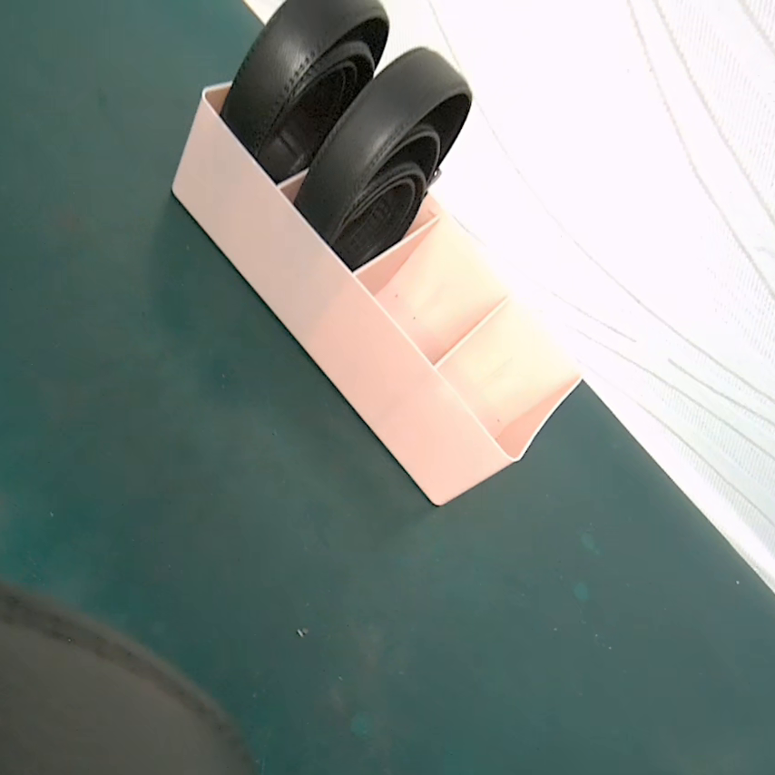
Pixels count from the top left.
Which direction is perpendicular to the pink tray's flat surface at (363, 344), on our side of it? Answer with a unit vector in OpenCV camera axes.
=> (-0.44, 0.36, -0.82)
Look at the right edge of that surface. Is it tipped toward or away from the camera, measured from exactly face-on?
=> toward
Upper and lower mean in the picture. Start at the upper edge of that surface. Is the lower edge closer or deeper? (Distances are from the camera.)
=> deeper
